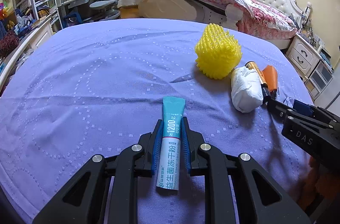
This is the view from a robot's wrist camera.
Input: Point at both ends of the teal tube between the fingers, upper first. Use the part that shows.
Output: 173,96 and 167,189
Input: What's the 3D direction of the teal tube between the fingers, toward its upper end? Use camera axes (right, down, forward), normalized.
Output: x=0.06, y=-0.83, z=0.55
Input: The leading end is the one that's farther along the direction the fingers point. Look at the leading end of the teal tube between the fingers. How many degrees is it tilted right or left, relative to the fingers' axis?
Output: right by 4°
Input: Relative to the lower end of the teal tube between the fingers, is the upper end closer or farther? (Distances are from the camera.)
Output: farther
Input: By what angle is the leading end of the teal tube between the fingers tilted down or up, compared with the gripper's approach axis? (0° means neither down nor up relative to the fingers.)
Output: up by 32°
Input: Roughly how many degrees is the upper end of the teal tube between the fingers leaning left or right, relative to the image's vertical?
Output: right by 4°
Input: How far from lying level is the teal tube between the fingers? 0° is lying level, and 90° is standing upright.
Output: 3°
